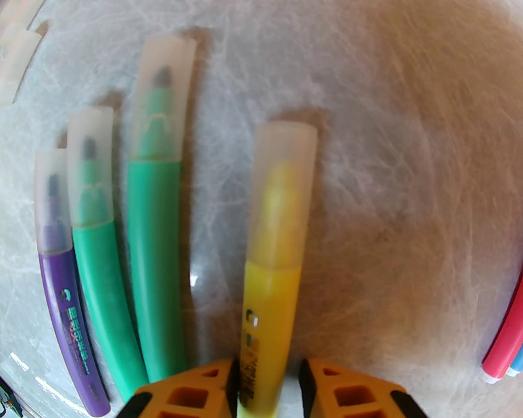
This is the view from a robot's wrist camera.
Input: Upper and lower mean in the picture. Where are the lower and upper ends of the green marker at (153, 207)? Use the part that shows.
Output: (168, 381) and (173, 36)
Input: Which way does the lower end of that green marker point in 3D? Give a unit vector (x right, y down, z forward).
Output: x=-0.05, y=0.99, z=0.09
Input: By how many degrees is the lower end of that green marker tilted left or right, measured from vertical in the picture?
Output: Left by 1 deg
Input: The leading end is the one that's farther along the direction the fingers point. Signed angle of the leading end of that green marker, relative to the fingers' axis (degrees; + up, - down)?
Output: 71
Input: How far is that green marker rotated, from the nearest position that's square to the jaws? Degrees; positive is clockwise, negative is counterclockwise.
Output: 4
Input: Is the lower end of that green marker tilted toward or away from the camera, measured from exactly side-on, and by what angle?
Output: Away by 8 deg
